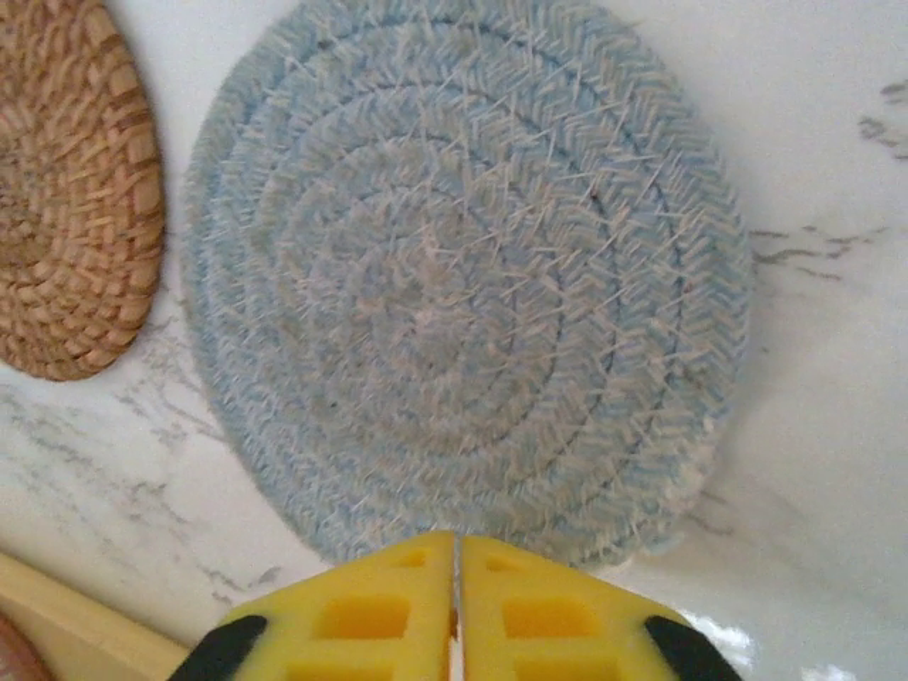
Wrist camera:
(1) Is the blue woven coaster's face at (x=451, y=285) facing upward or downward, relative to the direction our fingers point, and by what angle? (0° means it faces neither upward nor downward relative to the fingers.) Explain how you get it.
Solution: Normal (right, down, forward): (-0.42, 0.23, -0.88)
Fingers: (0.01, -0.41, 0.91)
Result: Upward by 9 degrees
